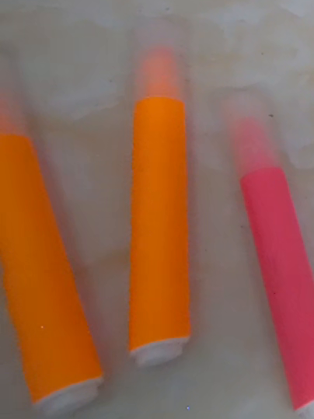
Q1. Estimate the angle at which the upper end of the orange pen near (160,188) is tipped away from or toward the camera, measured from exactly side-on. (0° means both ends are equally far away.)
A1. Away by 24°.

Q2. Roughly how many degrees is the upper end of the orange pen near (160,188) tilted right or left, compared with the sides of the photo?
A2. Right by 1°.

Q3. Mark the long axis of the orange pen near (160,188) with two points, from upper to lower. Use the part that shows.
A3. (162,22) and (158,364)

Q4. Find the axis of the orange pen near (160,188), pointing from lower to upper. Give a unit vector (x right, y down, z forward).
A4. x=-0.05, y=-0.93, z=0.37

